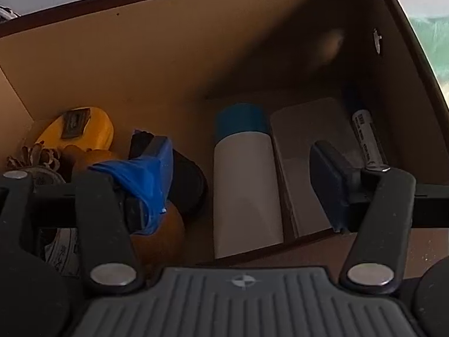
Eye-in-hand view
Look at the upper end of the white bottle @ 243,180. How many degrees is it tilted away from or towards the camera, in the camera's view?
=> 38 degrees away.
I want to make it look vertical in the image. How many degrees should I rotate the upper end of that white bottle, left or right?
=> Turn it 4 degrees right.
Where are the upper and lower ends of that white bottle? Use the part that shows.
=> 238,103 and 249,256
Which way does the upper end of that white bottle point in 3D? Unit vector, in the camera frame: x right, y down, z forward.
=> x=-0.03, y=-0.78, z=0.62
